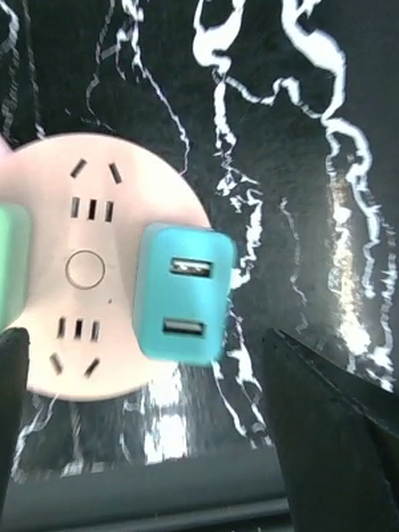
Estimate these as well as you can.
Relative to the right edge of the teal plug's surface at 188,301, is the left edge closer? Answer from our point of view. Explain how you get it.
Normal (right, down, forward): [0.20, 0.09, -0.98]
Result: Yes

